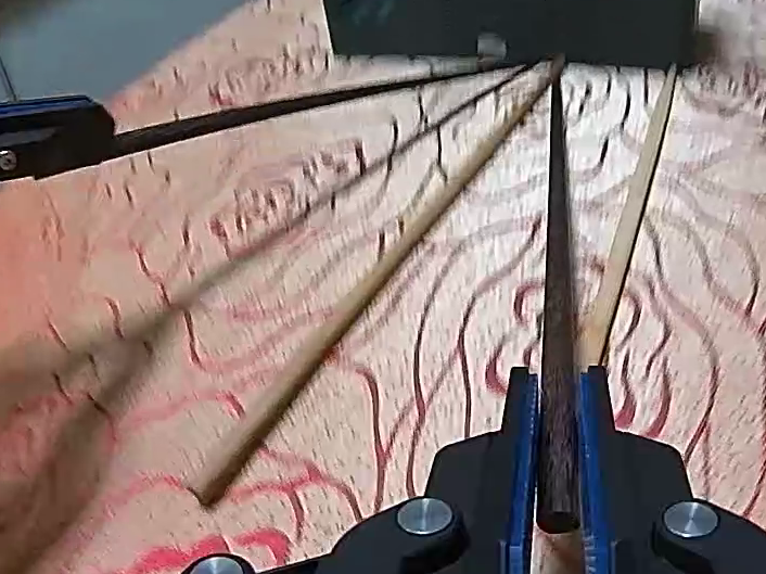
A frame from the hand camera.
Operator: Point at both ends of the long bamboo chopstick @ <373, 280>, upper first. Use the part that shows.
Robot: <562, 65> and <197, 501>
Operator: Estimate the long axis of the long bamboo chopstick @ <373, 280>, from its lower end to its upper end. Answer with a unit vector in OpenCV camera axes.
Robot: x=0.54, y=-0.65, z=0.54
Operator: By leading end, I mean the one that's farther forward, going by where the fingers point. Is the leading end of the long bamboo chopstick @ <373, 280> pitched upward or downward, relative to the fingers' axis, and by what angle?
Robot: 25° up
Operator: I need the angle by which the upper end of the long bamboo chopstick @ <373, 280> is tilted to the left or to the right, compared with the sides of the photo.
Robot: 40° right
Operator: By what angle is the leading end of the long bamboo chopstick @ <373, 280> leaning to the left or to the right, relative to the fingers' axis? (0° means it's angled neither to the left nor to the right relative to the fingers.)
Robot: 24° right
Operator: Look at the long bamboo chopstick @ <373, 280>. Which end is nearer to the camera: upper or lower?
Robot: lower
